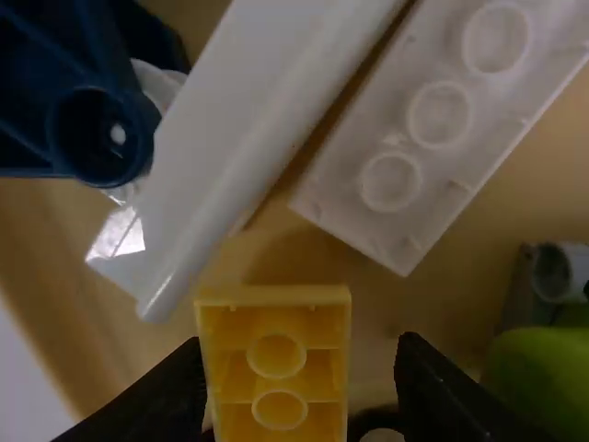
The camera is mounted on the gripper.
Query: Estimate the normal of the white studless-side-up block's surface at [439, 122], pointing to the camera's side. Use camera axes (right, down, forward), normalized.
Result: x=-0.06, y=0.32, z=-0.95
